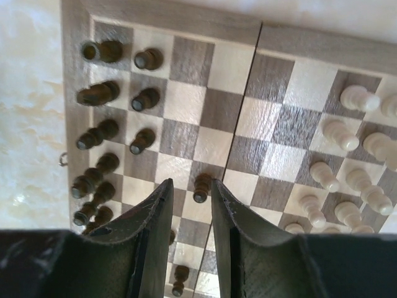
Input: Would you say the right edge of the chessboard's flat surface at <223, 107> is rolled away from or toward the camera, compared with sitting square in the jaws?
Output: toward the camera
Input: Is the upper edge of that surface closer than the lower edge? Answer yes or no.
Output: yes
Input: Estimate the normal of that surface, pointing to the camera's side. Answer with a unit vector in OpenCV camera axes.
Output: (-0.13, 0.37, -0.92)
